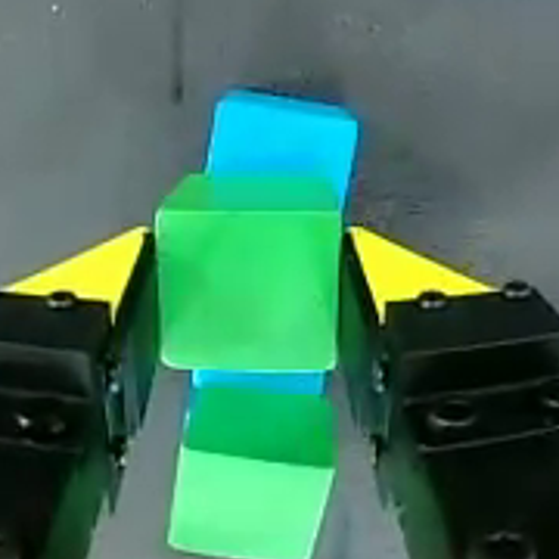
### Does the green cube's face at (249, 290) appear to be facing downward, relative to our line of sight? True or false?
true

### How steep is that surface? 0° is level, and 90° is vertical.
2 deg

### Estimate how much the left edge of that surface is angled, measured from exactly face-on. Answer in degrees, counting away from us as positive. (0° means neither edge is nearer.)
3

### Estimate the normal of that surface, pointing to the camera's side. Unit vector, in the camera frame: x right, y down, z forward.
(-0.01, 0.36, -0.93)

